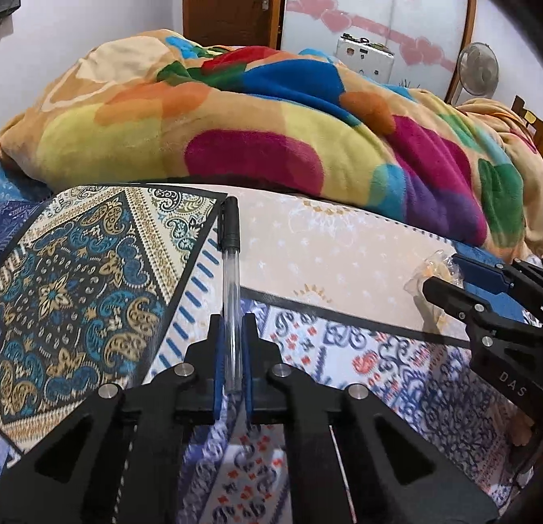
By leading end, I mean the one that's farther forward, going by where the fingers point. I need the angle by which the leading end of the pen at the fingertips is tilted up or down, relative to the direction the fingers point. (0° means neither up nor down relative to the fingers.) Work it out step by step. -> Ends: upper [228, 196]; lower [234, 393]
Axis, lower to upper (right, down, forward): x=-0.11, y=-0.83, z=0.54
Fingers: x=-0.16, y=-0.27, z=0.95
Result: Up by 41 degrees.
